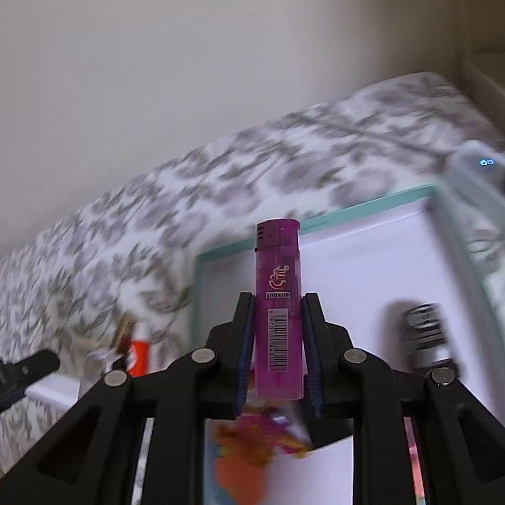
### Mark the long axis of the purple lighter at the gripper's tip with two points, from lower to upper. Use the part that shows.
(278, 401) and (278, 219)

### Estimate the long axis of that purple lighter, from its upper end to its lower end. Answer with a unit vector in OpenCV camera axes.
[-0.03, 0.95, -0.31]

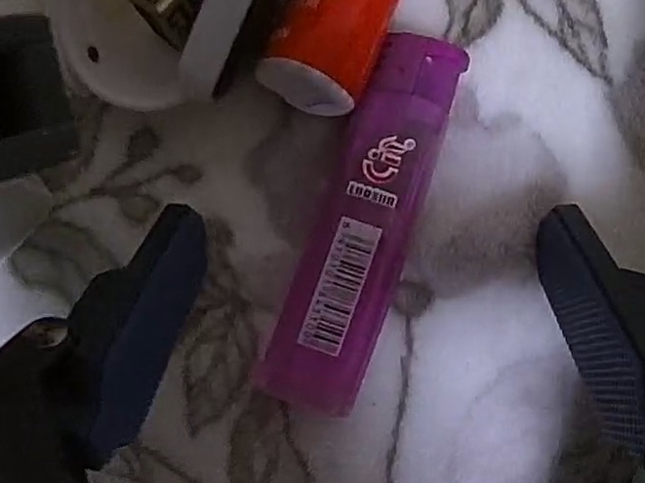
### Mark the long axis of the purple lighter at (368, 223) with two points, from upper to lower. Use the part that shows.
(431, 36) and (301, 407)

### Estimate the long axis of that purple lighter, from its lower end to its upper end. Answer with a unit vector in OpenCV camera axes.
[0.34, -0.94, 0.06]

